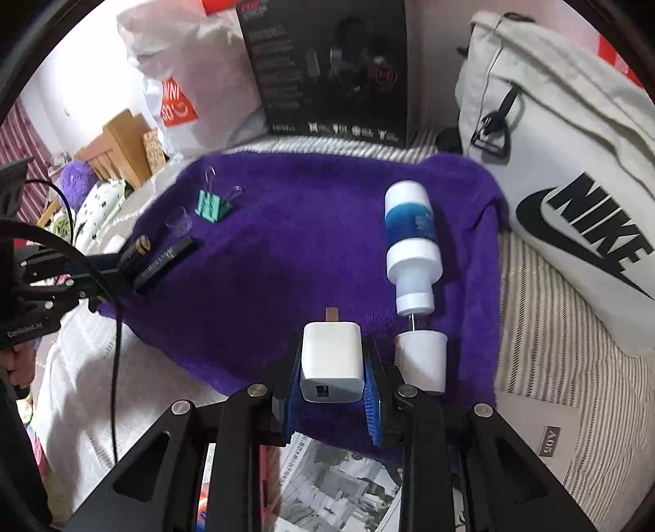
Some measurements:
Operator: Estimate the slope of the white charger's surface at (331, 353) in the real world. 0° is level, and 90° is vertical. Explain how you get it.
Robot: Normal (right, down, forward): [-0.11, -0.67, -0.73]
Up: [-0.12, -0.57, -0.81]
Result: 8°
